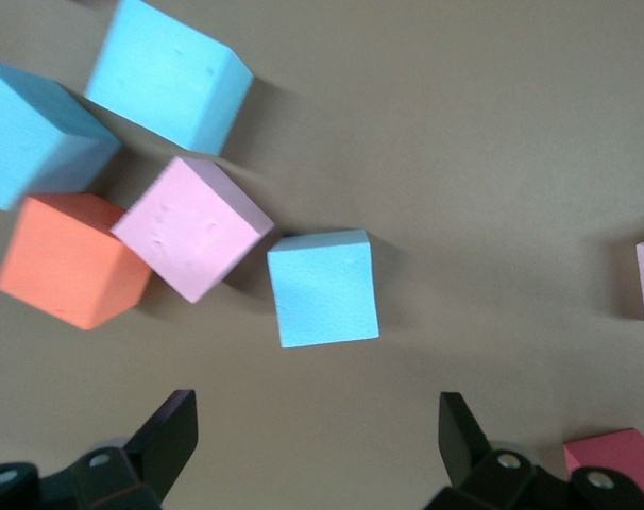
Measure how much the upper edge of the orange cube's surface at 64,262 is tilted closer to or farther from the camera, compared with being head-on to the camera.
closer to the camera by 13 deg

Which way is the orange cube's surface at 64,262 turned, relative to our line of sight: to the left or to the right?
to the left

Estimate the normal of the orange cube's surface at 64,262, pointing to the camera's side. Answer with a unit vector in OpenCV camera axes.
x=-0.08, y=0.16, z=-0.98

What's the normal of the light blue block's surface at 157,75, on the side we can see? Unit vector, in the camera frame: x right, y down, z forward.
x=-0.05, y=0.18, z=-0.98

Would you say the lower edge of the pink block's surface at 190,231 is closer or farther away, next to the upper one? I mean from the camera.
farther away

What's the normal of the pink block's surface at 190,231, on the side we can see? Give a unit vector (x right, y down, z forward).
x=-0.03, y=0.19, z=-0.98

